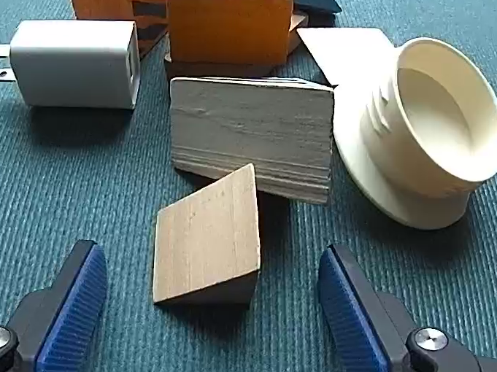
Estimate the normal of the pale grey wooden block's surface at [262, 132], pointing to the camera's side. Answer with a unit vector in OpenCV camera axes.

(-0.55, 0.22, -0.81)

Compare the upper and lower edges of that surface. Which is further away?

lower

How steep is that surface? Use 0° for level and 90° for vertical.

58°

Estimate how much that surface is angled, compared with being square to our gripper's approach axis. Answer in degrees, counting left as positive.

39

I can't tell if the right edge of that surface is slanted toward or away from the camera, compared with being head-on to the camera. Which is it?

toward

